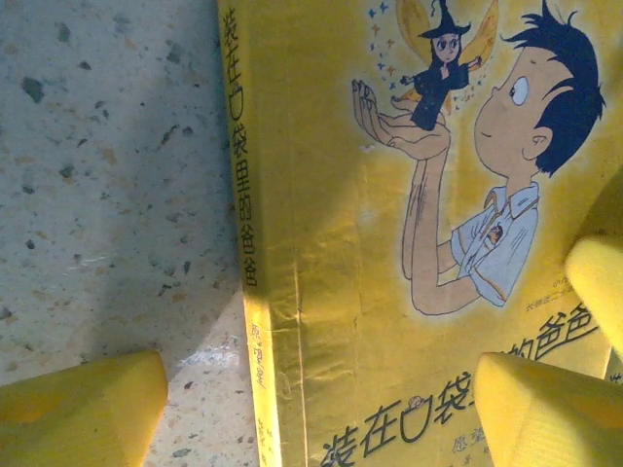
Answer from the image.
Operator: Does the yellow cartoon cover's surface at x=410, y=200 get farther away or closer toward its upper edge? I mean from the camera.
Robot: closer
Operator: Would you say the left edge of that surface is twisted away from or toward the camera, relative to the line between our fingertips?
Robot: toward the camera
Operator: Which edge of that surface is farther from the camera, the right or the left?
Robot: the right edge
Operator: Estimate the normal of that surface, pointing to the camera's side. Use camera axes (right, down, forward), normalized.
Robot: (0.42, 0.23, -0.88)
